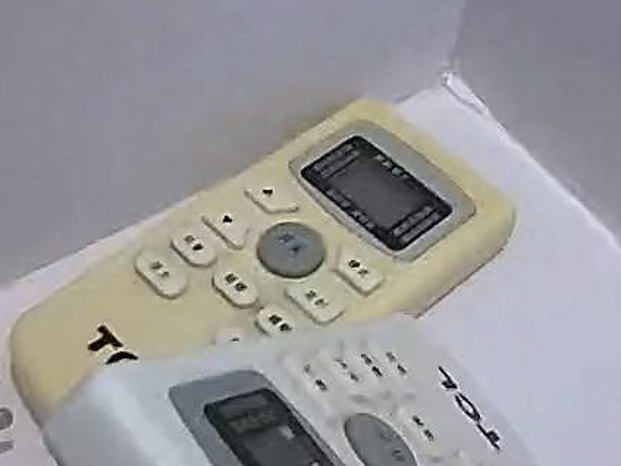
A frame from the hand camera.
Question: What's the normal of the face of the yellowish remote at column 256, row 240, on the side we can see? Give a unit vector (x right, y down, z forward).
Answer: x=0.08, y=-0.62, z=-0.78

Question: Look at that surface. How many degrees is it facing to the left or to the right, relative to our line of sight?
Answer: 3° to the right.

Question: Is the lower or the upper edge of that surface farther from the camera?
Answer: The upper edge.

